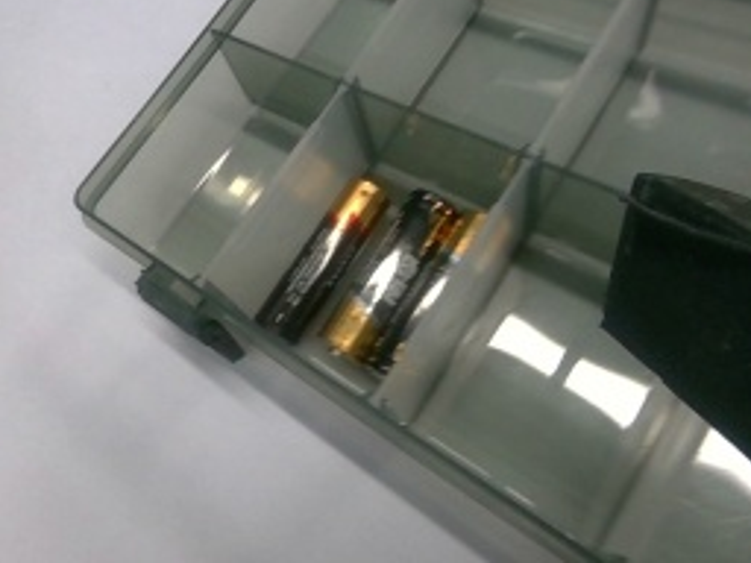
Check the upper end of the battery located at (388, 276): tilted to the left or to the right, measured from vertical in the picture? Right.
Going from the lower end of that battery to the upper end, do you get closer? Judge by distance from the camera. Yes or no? No.
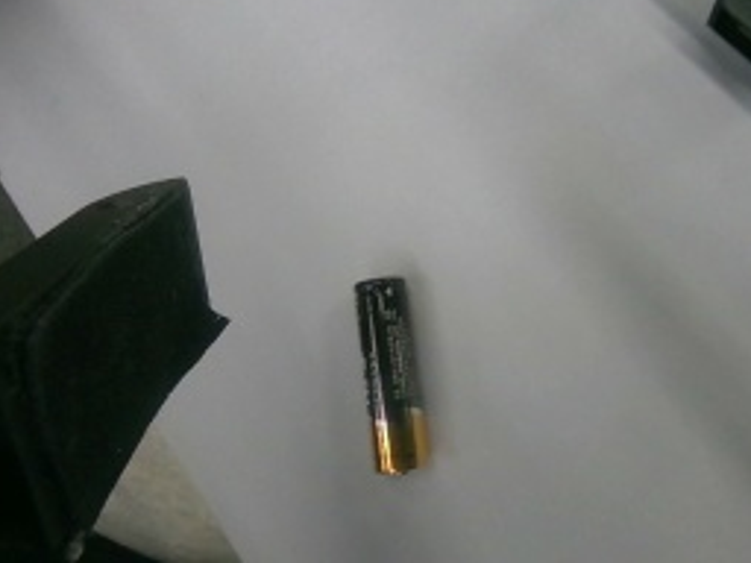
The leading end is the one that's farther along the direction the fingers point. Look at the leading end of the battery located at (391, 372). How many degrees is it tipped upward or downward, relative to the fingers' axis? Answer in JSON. {"direction": "up", "degrees": 63}
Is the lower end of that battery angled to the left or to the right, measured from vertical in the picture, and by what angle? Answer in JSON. {"direction": "right", "degrees": 8}
